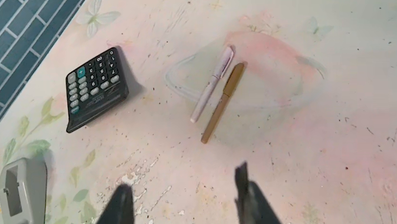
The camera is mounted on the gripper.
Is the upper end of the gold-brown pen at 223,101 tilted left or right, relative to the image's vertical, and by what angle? right by 26 deg
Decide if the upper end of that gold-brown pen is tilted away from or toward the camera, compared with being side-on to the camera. away
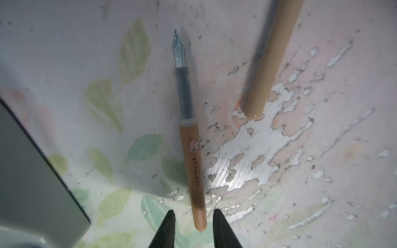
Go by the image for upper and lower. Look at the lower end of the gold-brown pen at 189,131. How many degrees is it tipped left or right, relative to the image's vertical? right by 7 deg
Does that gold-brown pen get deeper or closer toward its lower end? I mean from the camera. deeper
